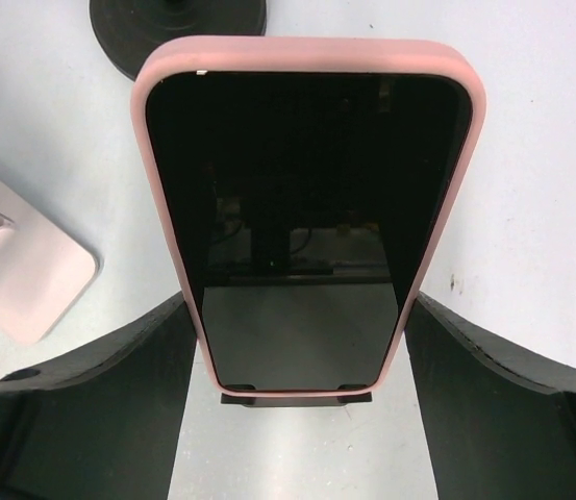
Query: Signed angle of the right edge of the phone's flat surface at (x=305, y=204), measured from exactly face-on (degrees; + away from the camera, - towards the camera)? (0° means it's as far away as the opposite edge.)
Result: 4
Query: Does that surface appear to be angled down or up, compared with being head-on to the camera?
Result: Down
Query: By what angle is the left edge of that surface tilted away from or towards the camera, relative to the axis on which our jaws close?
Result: 3° towards the camera
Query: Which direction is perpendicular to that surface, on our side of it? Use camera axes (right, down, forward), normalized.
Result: (0.02, 0.71, -0.71)
